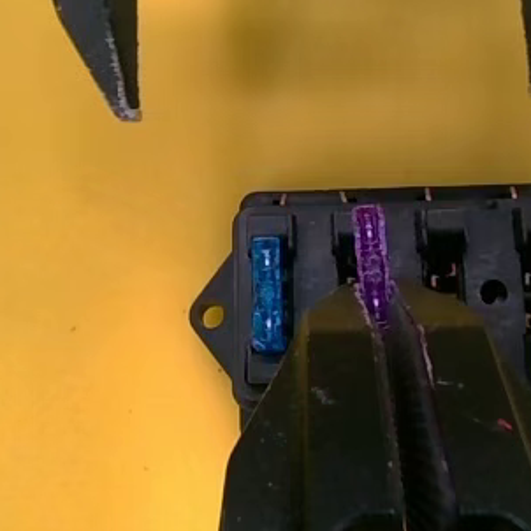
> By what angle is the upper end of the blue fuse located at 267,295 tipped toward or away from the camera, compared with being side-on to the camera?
away from the camera by 5°
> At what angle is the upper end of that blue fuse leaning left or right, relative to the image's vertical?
left by 1°
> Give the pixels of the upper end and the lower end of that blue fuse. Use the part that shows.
267,238 and 268,354
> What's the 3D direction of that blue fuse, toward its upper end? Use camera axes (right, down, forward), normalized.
(-0.02, -0.99, 0.13)
